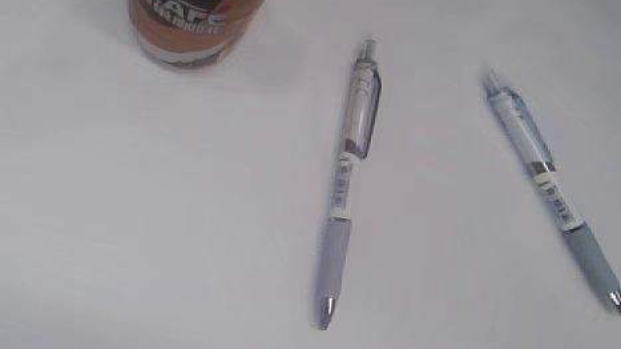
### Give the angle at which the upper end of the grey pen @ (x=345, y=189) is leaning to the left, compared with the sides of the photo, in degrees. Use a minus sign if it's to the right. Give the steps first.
Ends: upper (x=372, y=40); lower (x=320, y=329)
Result: -10

